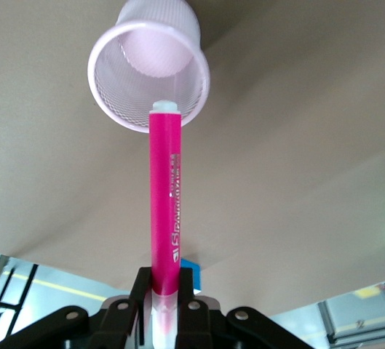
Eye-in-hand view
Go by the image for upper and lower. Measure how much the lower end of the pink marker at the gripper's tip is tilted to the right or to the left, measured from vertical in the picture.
0 degrees.
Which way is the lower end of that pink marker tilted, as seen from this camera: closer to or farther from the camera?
Farther from the camera.
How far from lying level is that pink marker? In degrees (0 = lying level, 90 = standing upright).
33 degrees.
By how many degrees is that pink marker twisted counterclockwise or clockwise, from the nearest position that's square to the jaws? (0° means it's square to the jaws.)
2 degrees clockwise.
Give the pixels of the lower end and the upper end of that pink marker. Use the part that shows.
(165, 348) and (165, 101)
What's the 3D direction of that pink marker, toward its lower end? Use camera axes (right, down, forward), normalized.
(-0.02, 0.97, 0.23)
